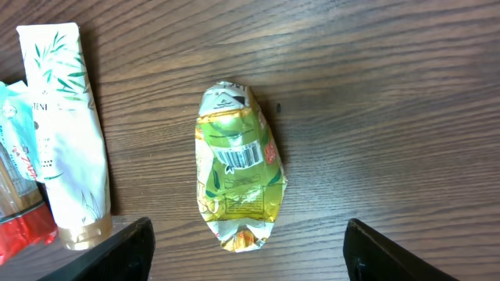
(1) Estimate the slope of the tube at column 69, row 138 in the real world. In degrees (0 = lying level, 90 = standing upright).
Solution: 4 degrees
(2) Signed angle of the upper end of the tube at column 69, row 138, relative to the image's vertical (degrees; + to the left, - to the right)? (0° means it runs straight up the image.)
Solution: 11
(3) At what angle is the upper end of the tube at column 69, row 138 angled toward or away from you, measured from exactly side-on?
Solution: Toward me by 15 degrees
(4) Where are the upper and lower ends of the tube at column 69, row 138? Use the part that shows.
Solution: column 46, row 20 and column 91, row 247
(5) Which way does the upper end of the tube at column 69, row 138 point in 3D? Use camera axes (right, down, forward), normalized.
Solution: (0.01, -0.96, -0.29)
